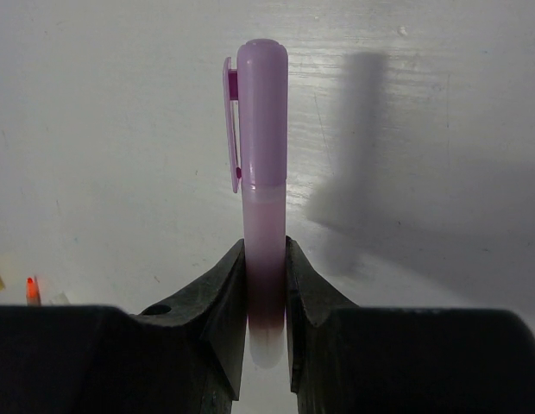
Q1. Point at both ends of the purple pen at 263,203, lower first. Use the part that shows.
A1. 268,365 and 258,40

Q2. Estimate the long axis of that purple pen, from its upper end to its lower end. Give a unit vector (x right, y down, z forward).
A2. x=0.02, y=0.90, z=0.44

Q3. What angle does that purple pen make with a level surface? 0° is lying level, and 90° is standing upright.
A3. 4 deg.

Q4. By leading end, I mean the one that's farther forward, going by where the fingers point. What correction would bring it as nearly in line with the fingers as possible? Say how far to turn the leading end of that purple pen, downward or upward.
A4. Turn it down by 66 deg.

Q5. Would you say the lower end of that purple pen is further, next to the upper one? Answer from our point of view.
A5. Yes.

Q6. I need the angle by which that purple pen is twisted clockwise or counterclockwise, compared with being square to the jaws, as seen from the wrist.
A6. 0 deg.

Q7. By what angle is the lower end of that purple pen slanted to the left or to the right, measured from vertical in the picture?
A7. Right by 2 deg.

